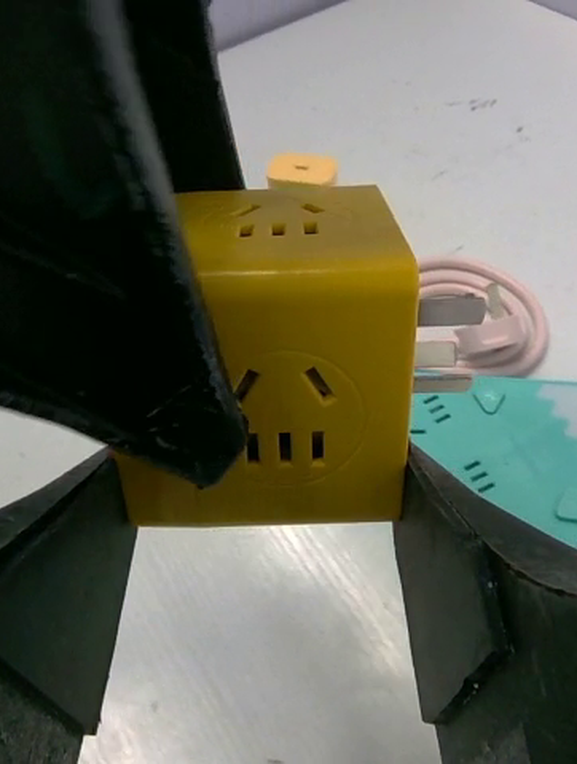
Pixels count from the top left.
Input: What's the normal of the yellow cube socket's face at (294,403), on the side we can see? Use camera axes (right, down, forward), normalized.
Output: [0.03, 0.47, -0.88]
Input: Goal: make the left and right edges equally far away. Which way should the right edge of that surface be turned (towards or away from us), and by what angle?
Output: Turn it towards us by 3 degrees
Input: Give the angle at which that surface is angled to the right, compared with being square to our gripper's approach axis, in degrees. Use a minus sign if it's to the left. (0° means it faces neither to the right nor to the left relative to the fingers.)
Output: 2
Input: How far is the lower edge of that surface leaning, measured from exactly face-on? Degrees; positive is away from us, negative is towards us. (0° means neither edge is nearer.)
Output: 30
